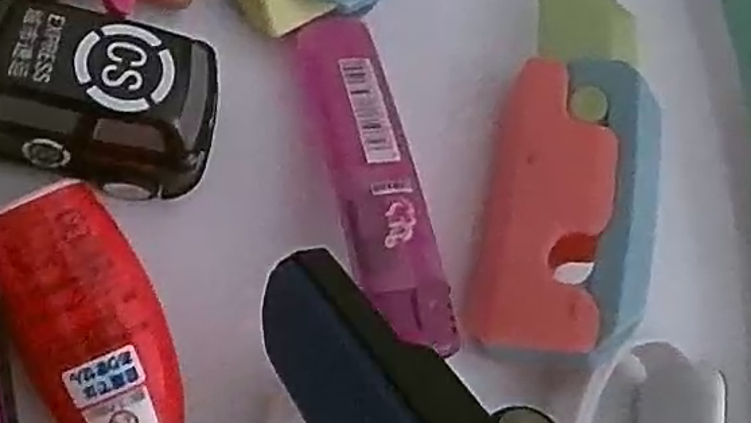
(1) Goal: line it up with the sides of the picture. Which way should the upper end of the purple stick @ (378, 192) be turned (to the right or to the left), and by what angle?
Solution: Turn it to the right by 19°
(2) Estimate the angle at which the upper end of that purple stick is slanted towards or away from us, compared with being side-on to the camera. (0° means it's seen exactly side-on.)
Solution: Away from us by 21°
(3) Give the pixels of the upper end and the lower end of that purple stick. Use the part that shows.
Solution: (314, 23) and (429, 363)
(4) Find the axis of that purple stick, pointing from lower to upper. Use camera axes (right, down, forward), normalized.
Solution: x=-0.33, y=-0.89, z=0.33
